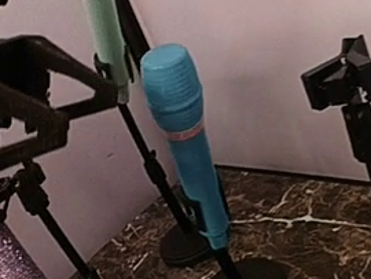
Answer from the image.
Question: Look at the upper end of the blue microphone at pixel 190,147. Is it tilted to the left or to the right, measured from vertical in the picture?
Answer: to the left

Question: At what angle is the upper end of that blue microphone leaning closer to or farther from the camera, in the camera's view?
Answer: 43 deg closer to the camera

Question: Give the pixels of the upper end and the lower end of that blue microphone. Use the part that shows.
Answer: 160,45 and 223,249

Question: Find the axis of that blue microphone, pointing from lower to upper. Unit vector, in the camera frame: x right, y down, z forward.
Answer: [-0.24, -0.74, -0.63]

